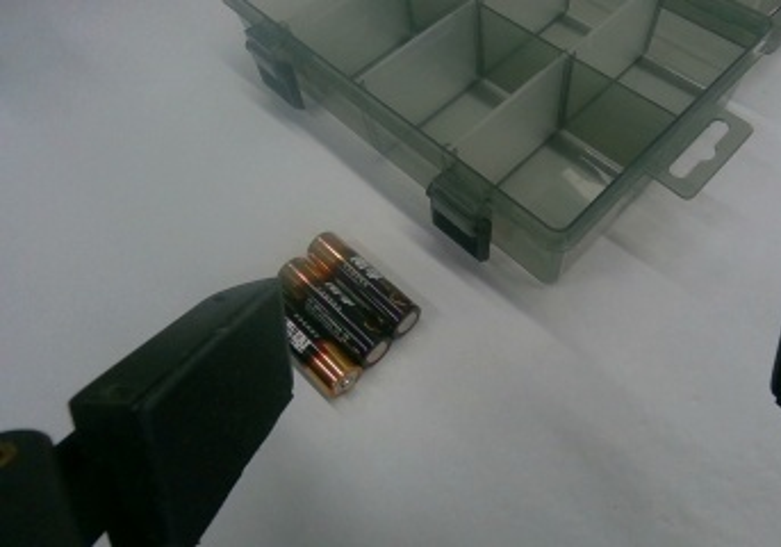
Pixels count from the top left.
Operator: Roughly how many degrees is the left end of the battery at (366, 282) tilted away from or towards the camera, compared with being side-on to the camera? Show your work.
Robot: Ends: left (317, 238); right (414, 324)
Axis, right to left (right, down, forward): [-0.68, -0.59, 0.44]
Result: 28° away from the camera.
